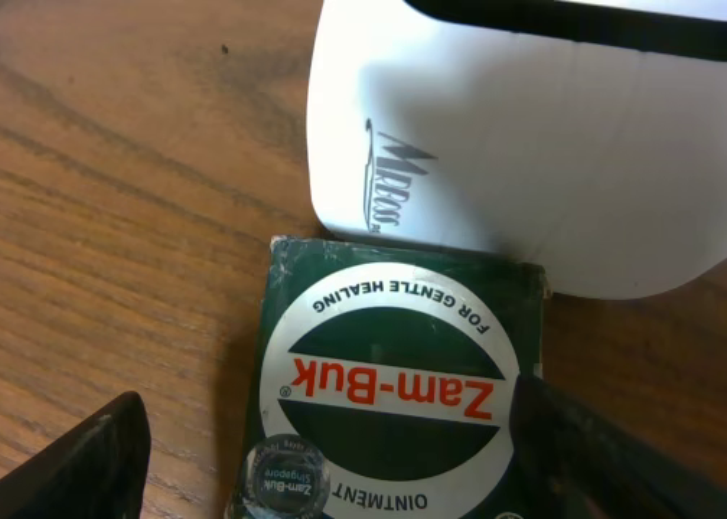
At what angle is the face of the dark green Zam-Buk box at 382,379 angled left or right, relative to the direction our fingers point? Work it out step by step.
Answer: Normal (right, down, forward): x=0.04, y=-0.25, z=-0.97
Fingers: x=-0.08, y=-0.42, z=0.90
Result: 3 degrees left
